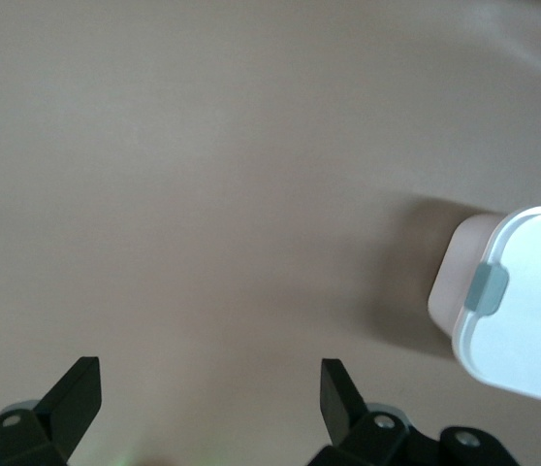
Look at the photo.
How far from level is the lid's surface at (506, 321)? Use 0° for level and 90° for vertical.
2 degrees
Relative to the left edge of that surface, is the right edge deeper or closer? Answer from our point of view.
Deeper
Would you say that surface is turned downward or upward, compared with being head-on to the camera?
Down
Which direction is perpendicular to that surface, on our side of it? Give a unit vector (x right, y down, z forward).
(0.09, 0.14, -0.99)
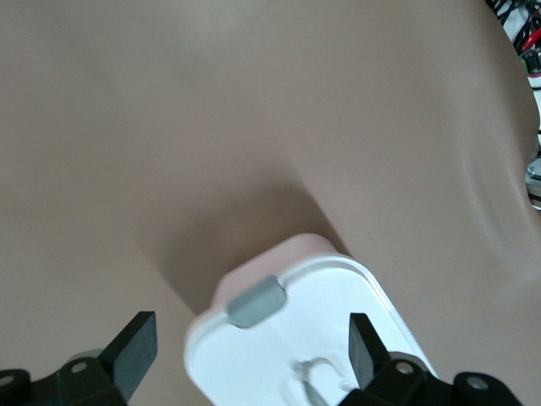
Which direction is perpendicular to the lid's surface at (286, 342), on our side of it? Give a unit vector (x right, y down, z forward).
(0.07, 0.28, -0.96)
